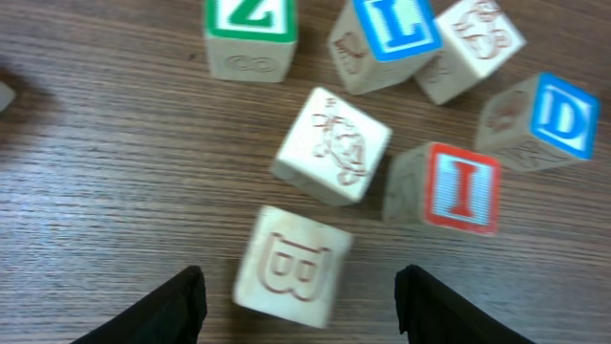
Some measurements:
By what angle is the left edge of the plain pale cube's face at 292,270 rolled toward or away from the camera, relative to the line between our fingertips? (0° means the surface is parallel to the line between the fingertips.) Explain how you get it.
Normal (right, down, forward): x=0.21, y=-0.18, z=-0.96
Line between the fingertips: x=1.00, y=0.01, z=0.00
Result: Toward by 12 degrees
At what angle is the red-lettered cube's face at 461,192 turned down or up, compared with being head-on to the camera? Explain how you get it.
Normal (right, down, forward): x=0.17, y=-0.18, z=-0.97
Result: Up by 9 degrees
